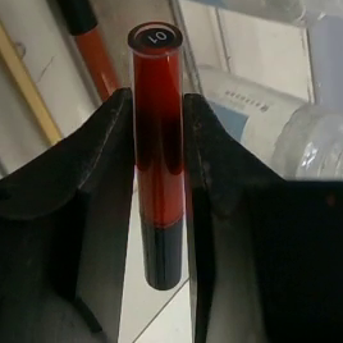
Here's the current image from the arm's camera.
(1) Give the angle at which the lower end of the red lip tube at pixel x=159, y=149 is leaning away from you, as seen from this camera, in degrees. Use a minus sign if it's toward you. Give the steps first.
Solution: Ends: lower x=168, y=289; upper x=151, y=22
Axis, upper to lower (right, down, forward): (0.04, 0.72, 0.69)
Result: 45
